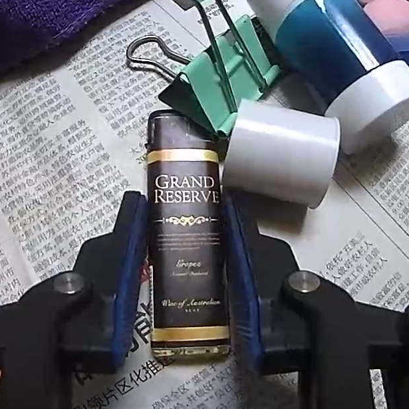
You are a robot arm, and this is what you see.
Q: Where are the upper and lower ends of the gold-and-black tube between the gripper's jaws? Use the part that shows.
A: 176,109 and 194,359
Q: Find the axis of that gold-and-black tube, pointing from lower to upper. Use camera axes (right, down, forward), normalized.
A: [-0.09, -0.97, 0.24]
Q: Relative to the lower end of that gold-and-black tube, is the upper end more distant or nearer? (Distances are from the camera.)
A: More distant
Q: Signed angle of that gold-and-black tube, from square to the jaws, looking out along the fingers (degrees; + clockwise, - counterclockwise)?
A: -5
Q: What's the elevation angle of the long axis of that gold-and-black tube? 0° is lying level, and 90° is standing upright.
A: 3 degrees
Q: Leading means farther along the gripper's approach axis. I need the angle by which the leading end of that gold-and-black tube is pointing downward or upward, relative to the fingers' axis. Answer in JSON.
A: {"direction": "up", "degrees": 46}
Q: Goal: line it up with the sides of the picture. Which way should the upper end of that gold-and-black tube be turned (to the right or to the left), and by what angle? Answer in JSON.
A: {"turn": "right", "degrees": 4}
